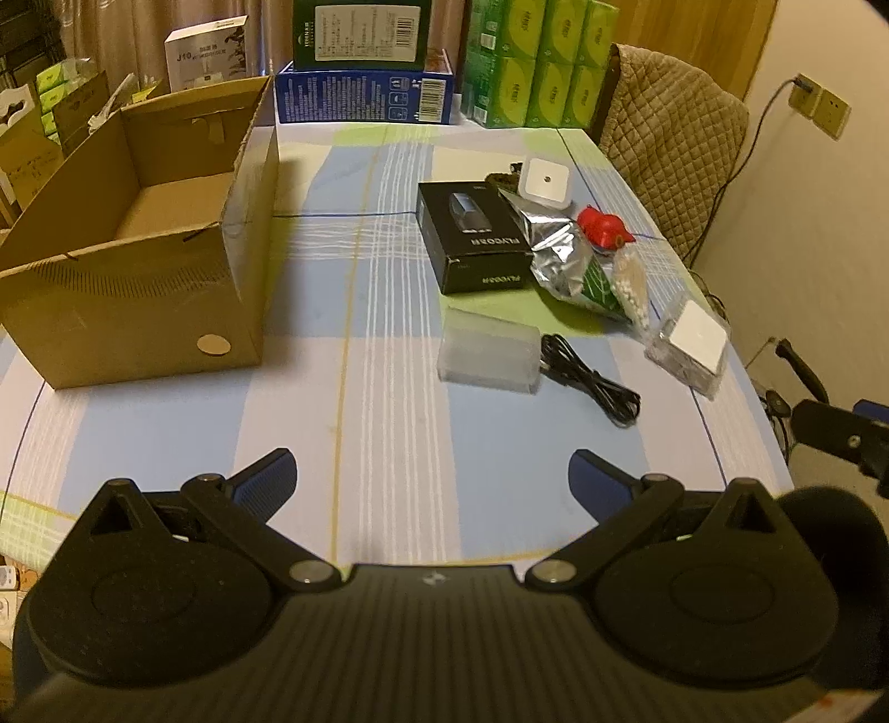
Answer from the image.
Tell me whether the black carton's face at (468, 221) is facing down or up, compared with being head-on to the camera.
Up

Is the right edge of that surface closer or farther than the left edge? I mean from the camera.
Farther

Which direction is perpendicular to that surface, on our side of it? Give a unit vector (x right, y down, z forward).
(0.09, -0.60, -0.80)

